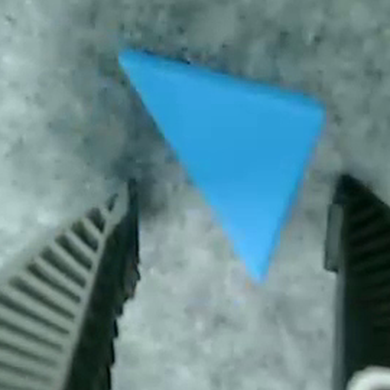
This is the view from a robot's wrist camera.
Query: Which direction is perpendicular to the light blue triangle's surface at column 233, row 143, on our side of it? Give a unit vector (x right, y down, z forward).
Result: [-0.10, 0.51, -0.86]
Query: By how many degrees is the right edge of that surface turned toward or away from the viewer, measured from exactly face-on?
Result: 3° toward the viewer
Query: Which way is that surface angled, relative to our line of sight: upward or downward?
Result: Downward
